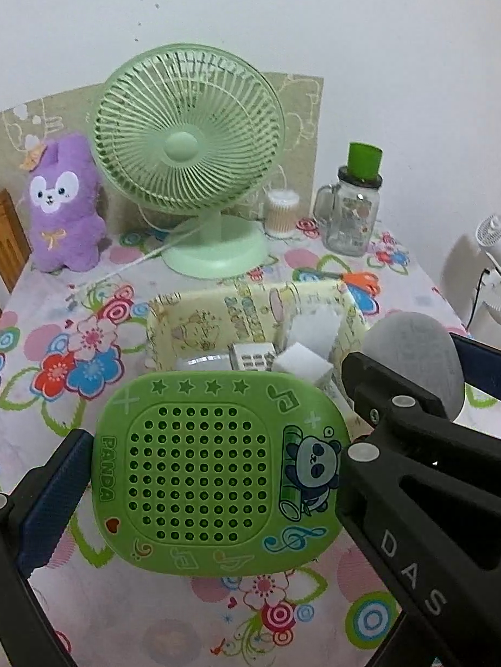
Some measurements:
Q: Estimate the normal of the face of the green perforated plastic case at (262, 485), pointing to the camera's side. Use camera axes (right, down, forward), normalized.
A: x=0.07, y=-0.39, z=-0.92
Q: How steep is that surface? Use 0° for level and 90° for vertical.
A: 20 deg
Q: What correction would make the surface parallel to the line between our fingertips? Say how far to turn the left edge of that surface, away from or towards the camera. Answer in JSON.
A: {"turn": "towards", "degrees": 1}
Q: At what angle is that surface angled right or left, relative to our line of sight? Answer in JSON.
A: {"direction": "right", "degrees": 7}
